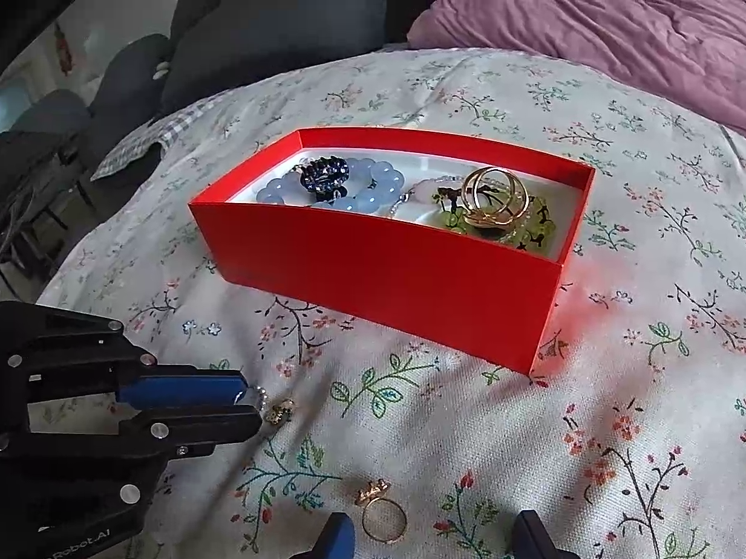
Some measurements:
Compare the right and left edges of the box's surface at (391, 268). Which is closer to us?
right
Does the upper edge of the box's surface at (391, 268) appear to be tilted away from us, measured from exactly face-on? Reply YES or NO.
NO
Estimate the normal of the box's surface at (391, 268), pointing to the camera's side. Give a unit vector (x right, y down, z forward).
x=-0.50, y=0.61, z=-0.62
